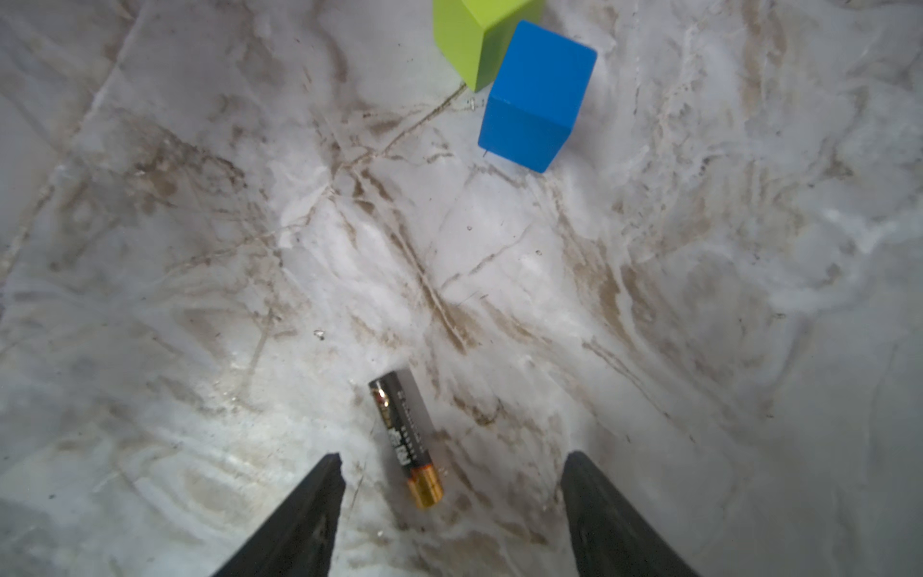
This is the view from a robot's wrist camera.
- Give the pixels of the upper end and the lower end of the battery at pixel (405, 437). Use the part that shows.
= (380, 376) and (433, 505)
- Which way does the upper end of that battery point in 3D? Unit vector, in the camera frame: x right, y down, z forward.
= x=-0.45, y=-0.88, z=0.15
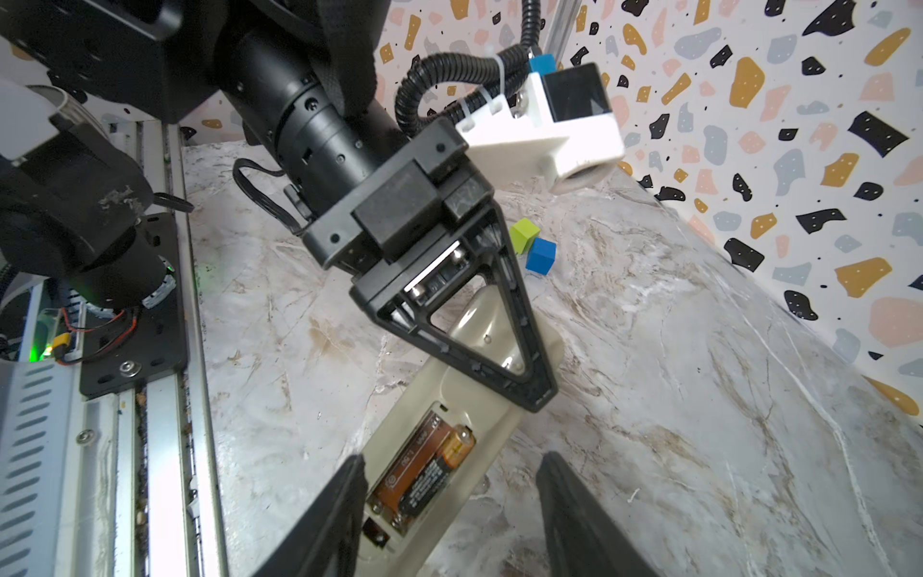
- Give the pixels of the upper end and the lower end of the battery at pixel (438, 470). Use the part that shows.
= (470, 429) and (402, 516)
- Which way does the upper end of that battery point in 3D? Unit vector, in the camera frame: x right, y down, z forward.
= x=0.64, y=-0.77, z=0.01
